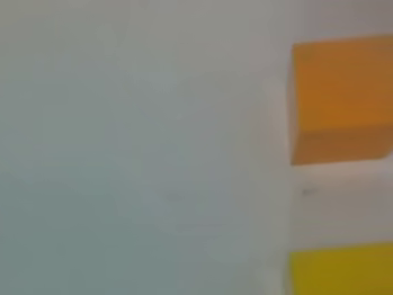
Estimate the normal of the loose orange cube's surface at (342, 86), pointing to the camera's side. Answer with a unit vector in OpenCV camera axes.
x=-0.04, y=-0.40, z=-0.92

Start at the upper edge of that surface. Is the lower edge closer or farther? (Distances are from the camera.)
closer

